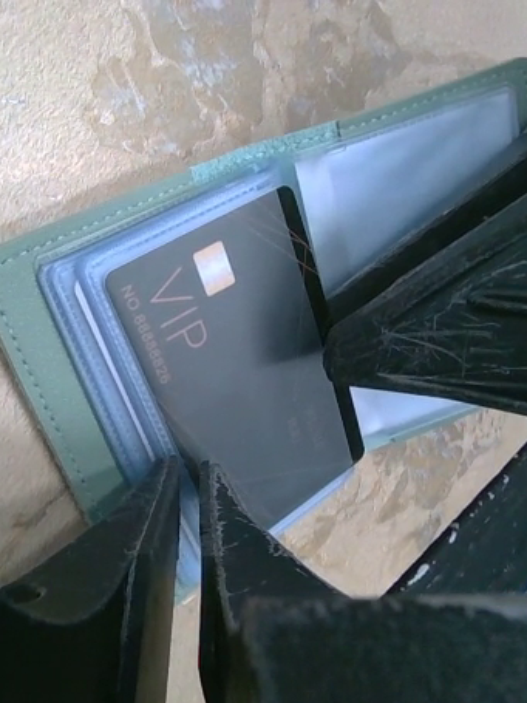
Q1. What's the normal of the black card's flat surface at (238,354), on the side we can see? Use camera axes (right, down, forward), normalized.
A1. [0.56, 0.11, -0.82]

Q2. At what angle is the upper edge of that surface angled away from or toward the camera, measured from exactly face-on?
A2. 8° toward

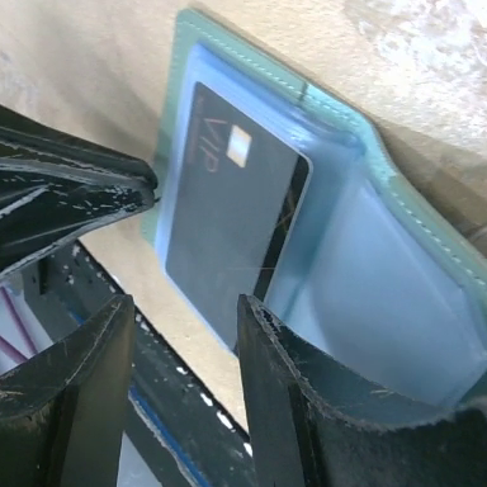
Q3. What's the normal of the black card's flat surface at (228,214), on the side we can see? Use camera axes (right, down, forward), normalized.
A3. [-0.76, 0.27, -0.59]

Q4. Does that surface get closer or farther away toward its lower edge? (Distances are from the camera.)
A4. farther away

